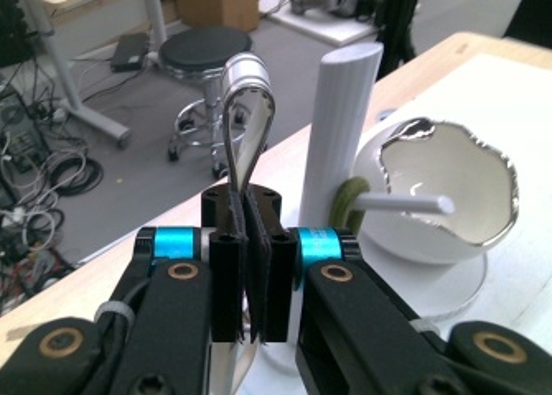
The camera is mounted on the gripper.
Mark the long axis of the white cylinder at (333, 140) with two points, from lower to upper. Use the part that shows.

(311, 229) and (357, 41)

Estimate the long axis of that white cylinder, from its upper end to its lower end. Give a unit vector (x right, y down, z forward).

[-0.09, 0.71, 0.69]

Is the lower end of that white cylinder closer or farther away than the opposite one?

Farther away.

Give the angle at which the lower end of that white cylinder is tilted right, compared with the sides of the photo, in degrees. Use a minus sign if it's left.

-14

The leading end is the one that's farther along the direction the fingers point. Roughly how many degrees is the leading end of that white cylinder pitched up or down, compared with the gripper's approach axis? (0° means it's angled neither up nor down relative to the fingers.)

63° down.

